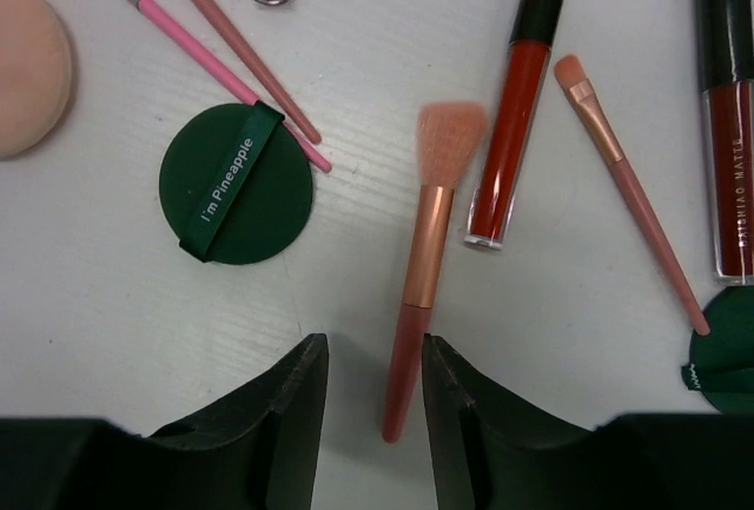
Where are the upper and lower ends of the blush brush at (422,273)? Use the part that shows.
(455,100) and (389,442)
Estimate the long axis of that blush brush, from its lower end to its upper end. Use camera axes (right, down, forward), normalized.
x=0.18, y=-0.98, z=-0.07
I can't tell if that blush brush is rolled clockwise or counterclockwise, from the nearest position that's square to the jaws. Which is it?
CW
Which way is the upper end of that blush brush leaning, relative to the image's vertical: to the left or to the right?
Right
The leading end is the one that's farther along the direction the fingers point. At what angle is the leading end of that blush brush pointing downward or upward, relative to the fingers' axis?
48° up
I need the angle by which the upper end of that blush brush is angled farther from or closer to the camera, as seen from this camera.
6° closer
